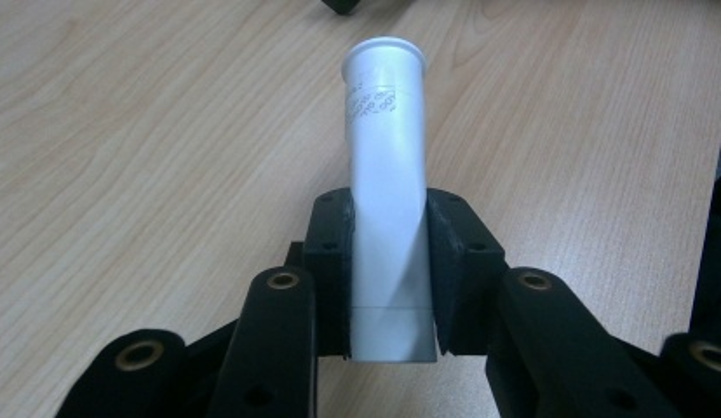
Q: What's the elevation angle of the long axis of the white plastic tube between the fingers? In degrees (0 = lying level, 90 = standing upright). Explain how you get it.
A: Ends: upper (384,37); lower (393,361)
Axis, lower to upper (right, down, forward): x=-0.01, y=-0.97, z=0.25
Up: x=0.00, y=-0.46, z=-0.89
Result: 13°
